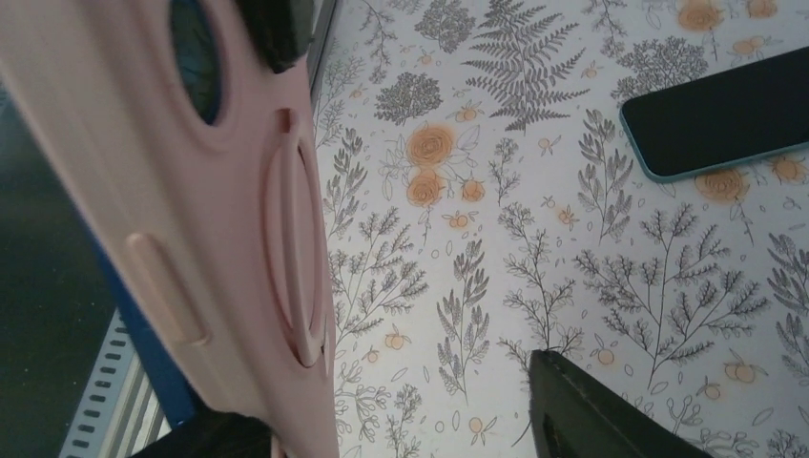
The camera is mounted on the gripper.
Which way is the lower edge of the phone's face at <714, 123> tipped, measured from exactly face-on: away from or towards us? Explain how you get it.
Normal (right, down, forward): (-0.27, -0.41, -0.87)
Result: Towards us
